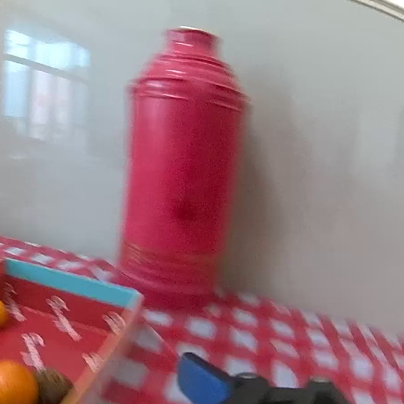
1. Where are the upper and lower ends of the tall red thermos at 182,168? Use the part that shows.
188,27 and 163,310
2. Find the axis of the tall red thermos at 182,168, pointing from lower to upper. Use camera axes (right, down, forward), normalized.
[0.14, -0.98, -0.14]
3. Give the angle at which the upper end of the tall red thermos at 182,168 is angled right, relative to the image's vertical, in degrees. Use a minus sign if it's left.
5
